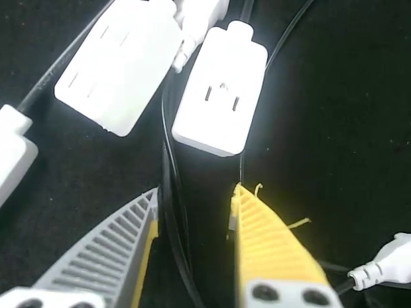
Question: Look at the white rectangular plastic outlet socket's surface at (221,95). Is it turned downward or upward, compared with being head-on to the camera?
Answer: Up.

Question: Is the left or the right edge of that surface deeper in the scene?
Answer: Right.

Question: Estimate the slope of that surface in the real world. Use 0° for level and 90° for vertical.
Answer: 3 deg.

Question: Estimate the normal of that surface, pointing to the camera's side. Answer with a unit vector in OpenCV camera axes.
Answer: (0.19, -0.10, -0.98)

